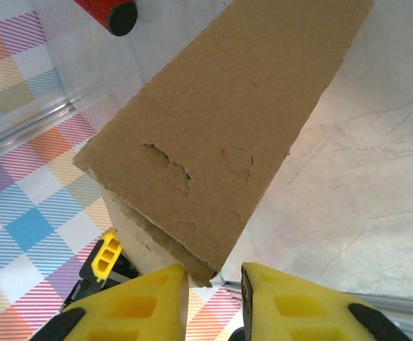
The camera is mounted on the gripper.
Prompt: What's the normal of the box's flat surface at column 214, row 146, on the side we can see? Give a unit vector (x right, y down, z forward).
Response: (0.21, -0.25, -0.95)

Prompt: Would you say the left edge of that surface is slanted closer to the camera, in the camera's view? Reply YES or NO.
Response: YES

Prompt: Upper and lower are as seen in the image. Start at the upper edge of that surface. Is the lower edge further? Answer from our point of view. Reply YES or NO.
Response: NO

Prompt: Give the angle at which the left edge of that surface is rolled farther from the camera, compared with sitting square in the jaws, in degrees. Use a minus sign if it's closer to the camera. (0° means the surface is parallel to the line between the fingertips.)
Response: -14

